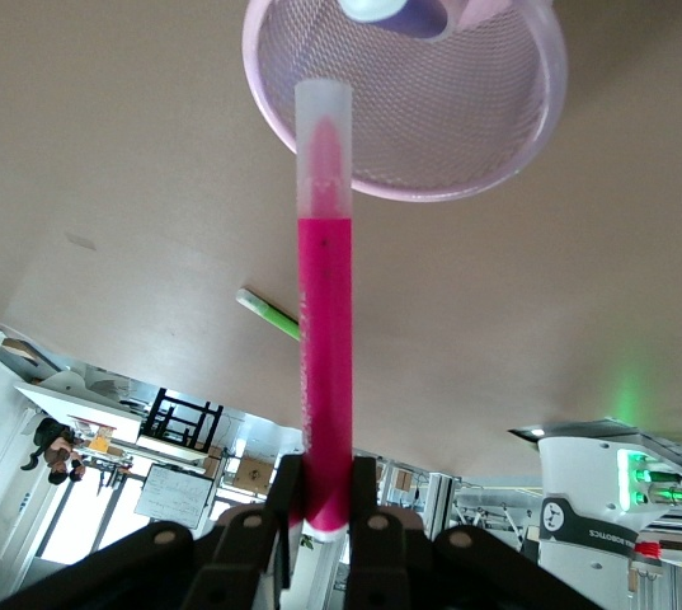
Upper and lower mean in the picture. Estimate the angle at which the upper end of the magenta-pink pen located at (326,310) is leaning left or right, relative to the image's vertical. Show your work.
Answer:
Ends: upper (324,80); lower (328,540)
Result: 1 degree left
